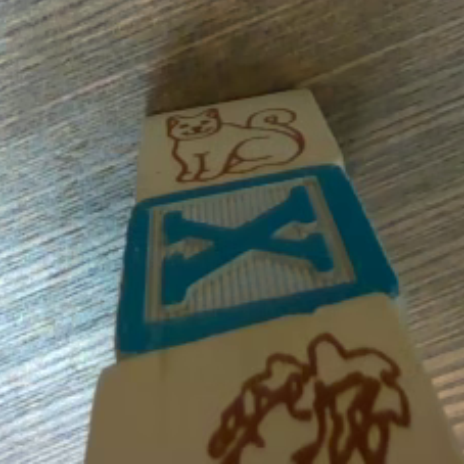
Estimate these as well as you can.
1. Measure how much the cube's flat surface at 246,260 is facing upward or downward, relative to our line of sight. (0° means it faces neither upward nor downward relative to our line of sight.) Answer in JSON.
{"direction": "up", "degrees": 54}
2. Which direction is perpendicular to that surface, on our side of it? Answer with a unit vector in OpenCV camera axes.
[-0.20, -0.82, -0.54]
